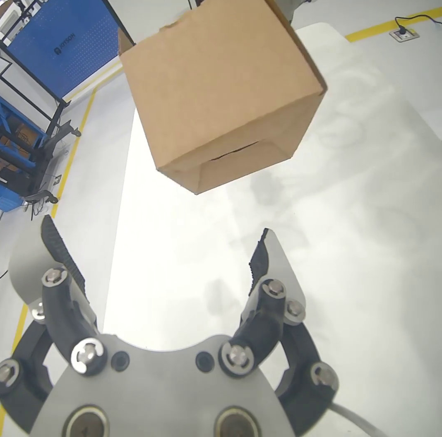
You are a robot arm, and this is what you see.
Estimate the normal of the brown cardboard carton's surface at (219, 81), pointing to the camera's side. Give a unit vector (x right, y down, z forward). x=-0.13, y=-0.02, z=-0.99
